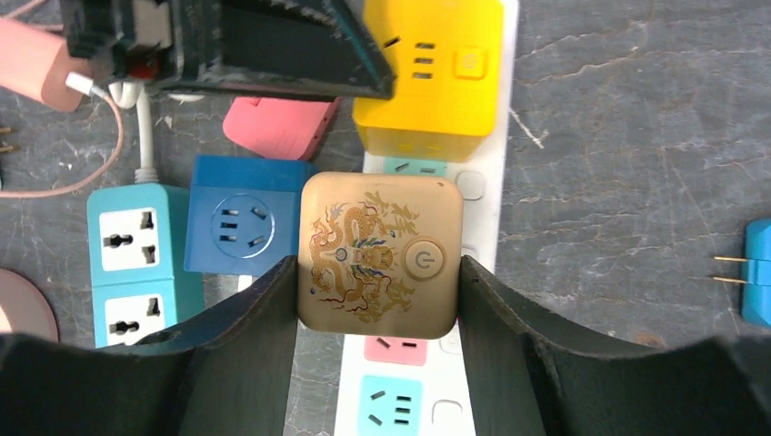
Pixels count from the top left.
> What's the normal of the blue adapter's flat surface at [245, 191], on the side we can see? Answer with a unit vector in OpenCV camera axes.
x=-0.04, y=-0.05, z=-1.00
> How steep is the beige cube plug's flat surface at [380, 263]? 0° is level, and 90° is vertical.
1°.
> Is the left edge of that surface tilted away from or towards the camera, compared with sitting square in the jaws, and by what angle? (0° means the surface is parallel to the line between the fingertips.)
Away by 3°.
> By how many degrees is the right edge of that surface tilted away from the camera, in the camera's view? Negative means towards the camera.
-3
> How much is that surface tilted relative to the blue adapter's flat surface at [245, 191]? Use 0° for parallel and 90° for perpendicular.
1°.
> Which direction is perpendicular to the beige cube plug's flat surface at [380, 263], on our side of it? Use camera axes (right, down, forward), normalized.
x=-0.05, y=-0.03, z=-1.00
